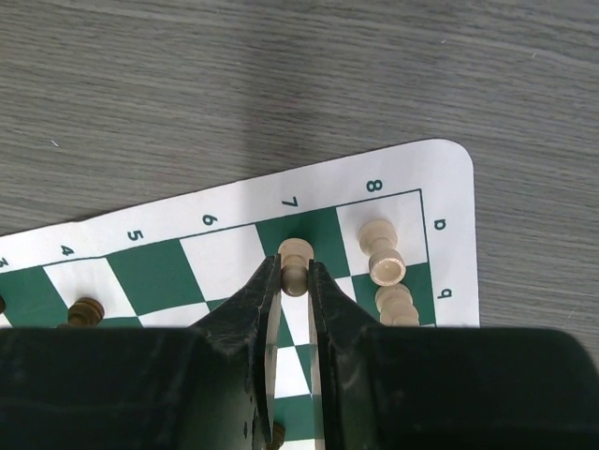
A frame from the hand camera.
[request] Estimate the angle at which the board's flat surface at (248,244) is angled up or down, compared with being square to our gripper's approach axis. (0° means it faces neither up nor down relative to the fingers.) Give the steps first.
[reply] Normal (right, down, forward): (-0.04, 0.42, -0.91)
Fingers: (0.01, -0.77, 0.64)
Result: Up by 25°
